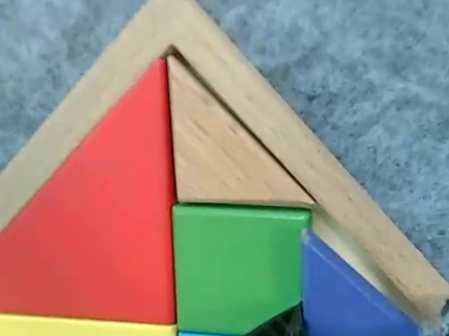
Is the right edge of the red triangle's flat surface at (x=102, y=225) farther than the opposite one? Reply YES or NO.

NO

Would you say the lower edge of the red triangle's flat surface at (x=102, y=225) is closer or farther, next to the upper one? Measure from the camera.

farther

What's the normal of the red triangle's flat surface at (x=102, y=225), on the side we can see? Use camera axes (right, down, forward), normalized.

(-0.28, 0.11, -0.95)

